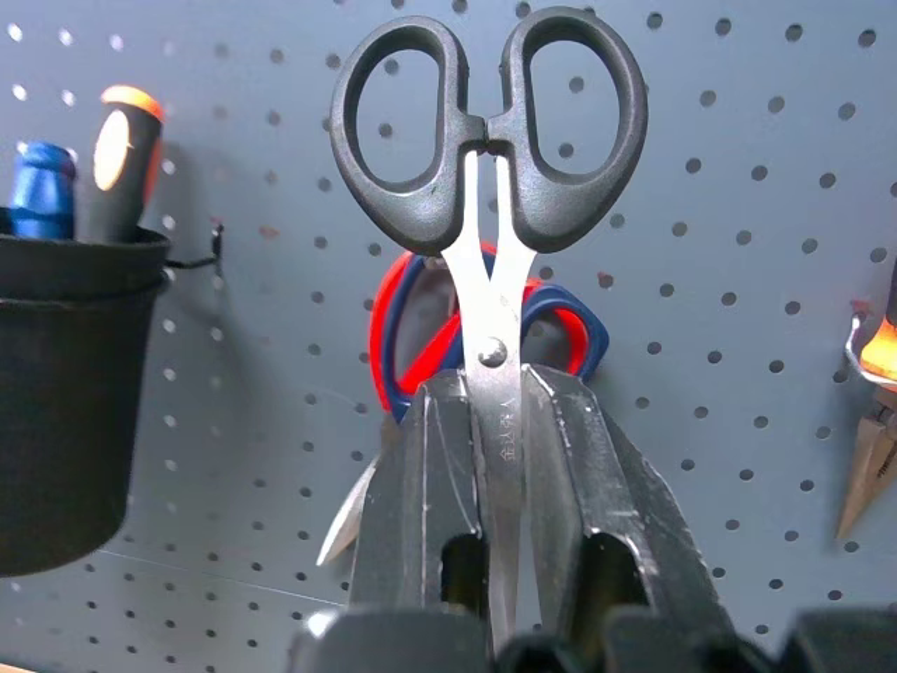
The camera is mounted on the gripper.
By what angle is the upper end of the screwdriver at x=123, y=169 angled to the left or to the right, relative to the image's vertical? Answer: right by 9°
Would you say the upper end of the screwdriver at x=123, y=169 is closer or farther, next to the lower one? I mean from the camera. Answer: farther
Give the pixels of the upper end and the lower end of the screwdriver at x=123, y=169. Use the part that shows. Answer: x=136, y=88 and x=110, y=247
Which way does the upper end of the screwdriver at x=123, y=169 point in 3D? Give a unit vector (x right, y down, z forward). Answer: (0.06, -0.99, 0.15)
